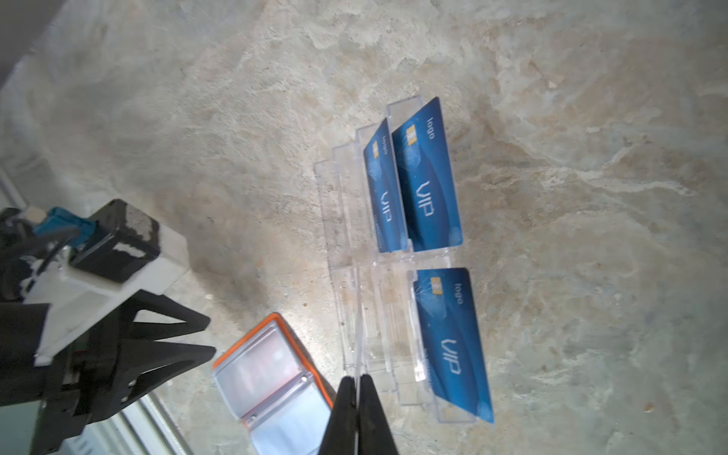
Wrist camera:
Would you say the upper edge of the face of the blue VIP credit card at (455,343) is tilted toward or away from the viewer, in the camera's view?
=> Toward the viewer
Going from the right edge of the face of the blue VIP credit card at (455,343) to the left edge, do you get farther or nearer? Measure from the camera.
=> Farther
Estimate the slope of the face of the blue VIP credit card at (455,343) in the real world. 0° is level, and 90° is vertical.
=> 55°
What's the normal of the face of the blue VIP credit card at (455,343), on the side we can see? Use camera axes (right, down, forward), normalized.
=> [-0.87, 0.10, -0.49]
